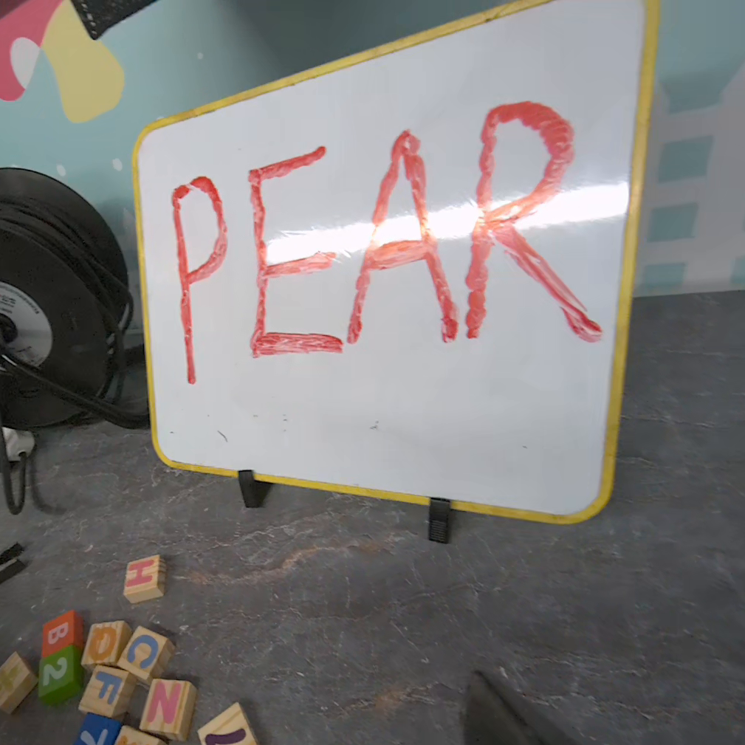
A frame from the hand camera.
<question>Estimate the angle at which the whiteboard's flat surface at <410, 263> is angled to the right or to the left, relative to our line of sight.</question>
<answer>12° left</answer>
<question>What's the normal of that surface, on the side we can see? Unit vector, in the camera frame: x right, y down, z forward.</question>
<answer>[-0.27, 0.10, -0.96]</answer>
